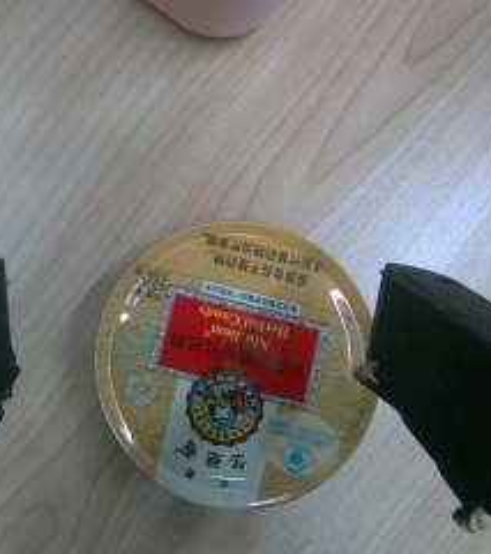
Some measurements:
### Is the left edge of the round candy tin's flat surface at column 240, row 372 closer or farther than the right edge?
Closer.

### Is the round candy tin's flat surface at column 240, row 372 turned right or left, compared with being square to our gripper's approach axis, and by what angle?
2 degrees left.

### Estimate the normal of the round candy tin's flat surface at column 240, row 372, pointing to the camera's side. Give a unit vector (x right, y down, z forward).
(0.16, -0.12, -0.98)

